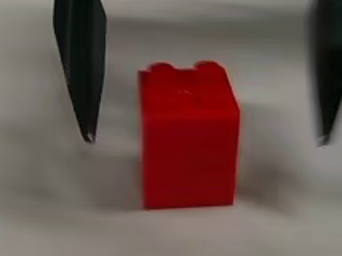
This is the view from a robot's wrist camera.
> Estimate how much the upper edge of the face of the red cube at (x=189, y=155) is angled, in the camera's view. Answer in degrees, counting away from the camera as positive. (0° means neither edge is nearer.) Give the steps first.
Normal (right, down, forward): x=0.09, y=0.54, z=-0.83
Result: -36
